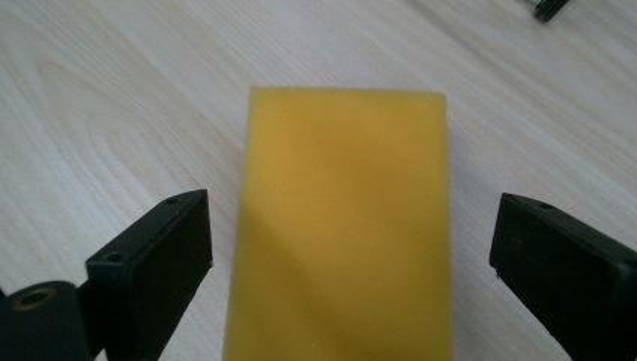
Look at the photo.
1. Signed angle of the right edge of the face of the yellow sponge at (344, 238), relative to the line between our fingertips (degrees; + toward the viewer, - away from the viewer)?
1
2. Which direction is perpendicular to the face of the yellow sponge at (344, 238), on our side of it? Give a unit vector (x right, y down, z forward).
x=-0.02, y=-0.23, z=-0.97
